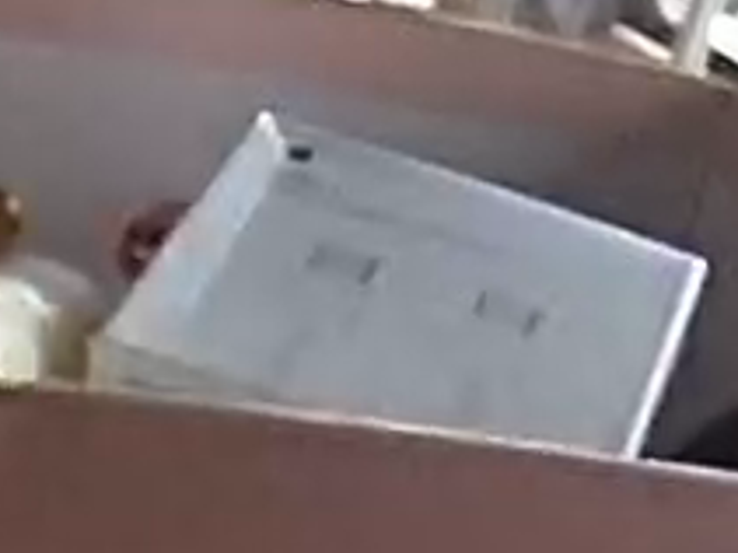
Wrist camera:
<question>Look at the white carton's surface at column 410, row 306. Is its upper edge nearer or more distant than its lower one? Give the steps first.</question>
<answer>Normal (right, down, forward): x=0.16, y=-0.84, z=-0.52
Result: More distant</answer>
